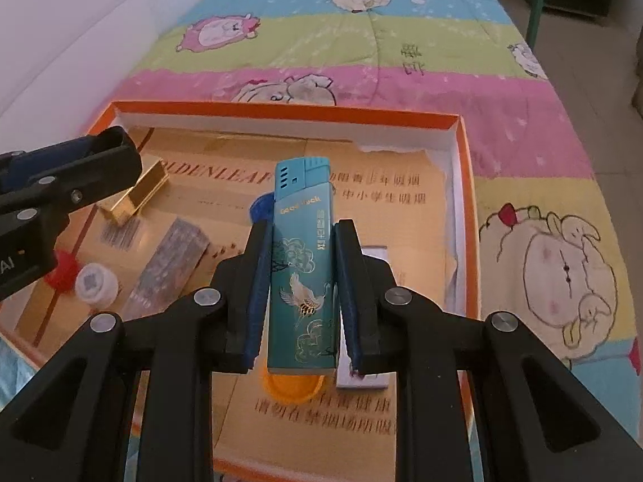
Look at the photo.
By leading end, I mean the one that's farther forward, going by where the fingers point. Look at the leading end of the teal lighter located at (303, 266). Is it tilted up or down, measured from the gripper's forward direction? up
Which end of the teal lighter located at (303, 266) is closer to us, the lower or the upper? lower
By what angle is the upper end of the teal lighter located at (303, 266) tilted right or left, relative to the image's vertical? 0°
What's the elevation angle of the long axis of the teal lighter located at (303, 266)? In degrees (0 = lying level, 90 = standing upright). 12°
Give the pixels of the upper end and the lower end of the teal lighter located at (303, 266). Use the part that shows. (303, 157) and (303, 374)
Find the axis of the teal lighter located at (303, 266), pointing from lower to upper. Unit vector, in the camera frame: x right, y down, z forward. [-0.02, -0.96, 0.29]
